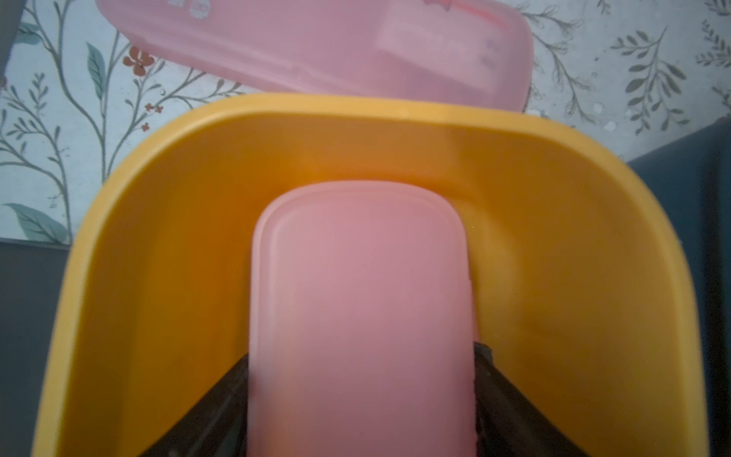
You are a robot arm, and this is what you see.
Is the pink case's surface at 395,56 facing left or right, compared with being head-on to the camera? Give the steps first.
Normal (right, down, forward): [0.07, -0.05, -1.00]
Result: Right.
